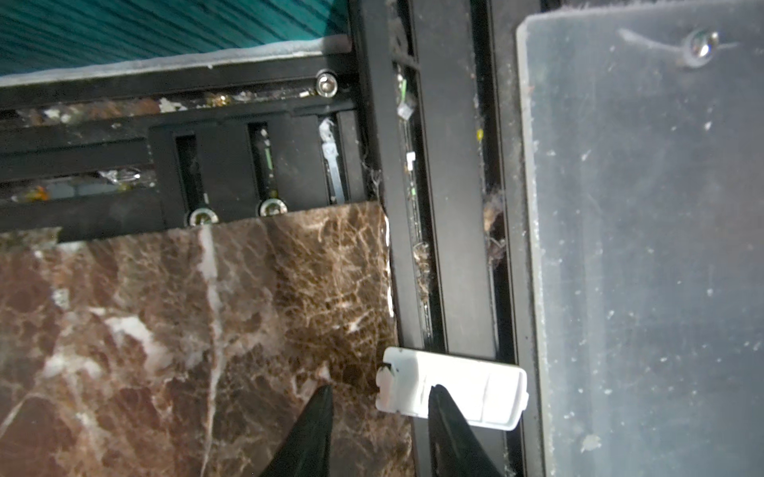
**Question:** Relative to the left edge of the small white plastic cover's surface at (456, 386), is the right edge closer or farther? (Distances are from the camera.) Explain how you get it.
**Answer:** Normal (right, down, forward): x=0.09, y=0.04, z=-1.00
Result: Farther

